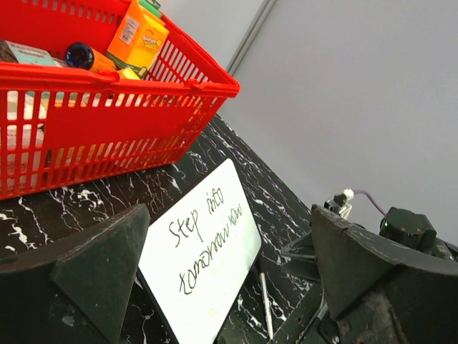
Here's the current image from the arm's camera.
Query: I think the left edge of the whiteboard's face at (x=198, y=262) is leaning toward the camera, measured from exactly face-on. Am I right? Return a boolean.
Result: true
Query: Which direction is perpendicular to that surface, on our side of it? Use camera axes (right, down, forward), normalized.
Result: (0.86, -0.18, -0.48)
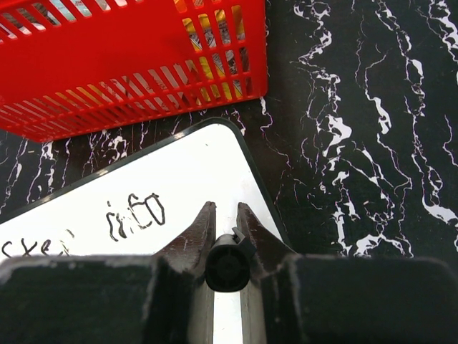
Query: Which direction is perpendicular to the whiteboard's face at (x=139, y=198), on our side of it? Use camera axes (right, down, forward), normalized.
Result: (-0.02, 0.19, -0.98)
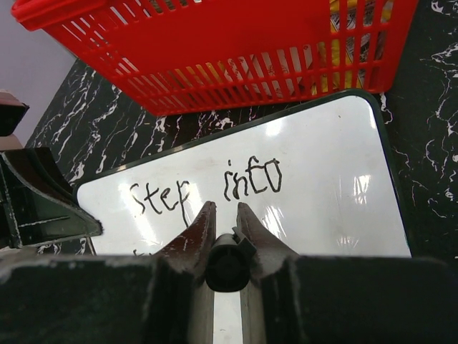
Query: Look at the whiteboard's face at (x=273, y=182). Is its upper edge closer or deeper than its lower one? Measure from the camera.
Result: closer
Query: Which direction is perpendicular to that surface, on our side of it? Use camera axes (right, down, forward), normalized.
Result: (-0.27, 0.11, -0.96)
